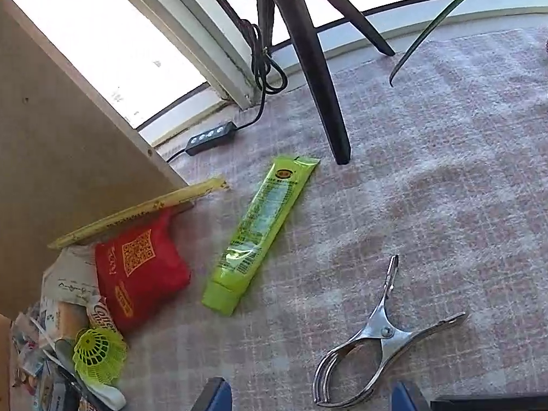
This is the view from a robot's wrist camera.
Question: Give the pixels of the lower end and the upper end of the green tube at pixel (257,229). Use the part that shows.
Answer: (213,310) and (304,150)

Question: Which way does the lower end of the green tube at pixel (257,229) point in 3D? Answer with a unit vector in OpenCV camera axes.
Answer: (-0.46, 0.80, -0.39)

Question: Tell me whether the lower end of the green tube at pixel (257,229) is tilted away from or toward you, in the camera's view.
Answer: toward me

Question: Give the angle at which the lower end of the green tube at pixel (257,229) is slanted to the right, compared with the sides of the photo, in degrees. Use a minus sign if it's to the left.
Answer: -30

